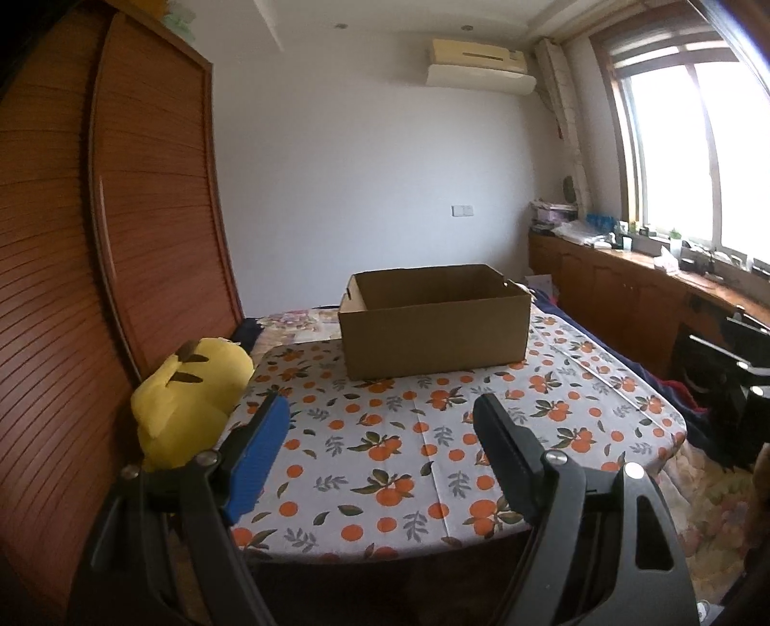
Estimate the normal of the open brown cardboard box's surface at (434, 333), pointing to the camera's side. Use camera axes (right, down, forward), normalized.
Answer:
(0.03, 0.40, -0.92)
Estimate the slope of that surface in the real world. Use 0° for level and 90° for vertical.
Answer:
86°
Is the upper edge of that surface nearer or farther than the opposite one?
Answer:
nearer
